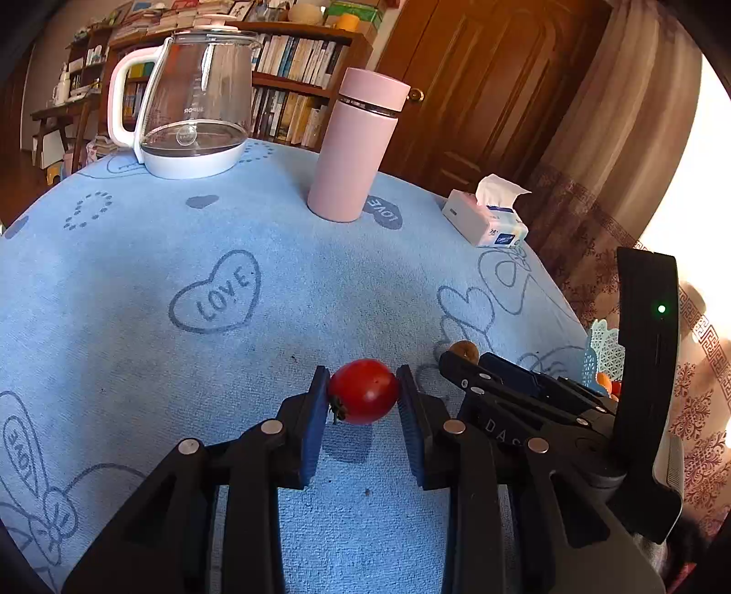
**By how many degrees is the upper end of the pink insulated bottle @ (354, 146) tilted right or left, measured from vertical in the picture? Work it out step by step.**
Ends: upper (381, 74); lower (331, 220)
Result: right by 19 degrees

